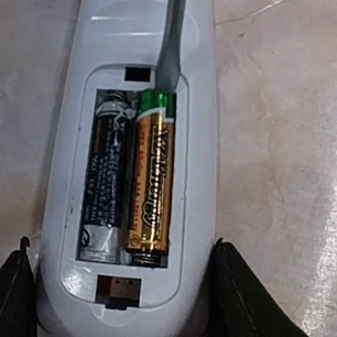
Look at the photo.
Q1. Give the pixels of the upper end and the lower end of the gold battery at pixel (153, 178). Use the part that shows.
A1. (159, 91) and (145, 265)

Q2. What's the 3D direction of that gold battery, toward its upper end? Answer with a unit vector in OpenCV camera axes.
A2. x=0.06, y=-0.97, z=0.24

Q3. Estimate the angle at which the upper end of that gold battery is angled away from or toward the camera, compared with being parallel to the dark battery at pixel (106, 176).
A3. Toward the camera by 1°.

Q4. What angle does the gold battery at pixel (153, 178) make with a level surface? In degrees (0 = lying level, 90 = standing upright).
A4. 1°.

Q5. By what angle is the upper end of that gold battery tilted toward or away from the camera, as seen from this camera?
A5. Away from the camera by 13°.

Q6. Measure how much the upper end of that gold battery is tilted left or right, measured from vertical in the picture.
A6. Right by 4°.

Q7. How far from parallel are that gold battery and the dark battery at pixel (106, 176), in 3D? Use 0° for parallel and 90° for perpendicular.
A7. 1°.

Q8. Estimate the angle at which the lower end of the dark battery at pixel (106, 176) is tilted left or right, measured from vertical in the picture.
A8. Left by 5°.

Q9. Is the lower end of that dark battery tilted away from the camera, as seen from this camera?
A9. No.

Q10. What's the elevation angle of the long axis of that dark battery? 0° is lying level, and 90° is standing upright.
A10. 0°.

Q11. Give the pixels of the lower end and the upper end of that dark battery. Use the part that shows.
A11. (98, 262) and (114, 91)

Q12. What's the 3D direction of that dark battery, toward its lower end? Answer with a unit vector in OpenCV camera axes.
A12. x=-0.03, y=0.97, z=-0.25

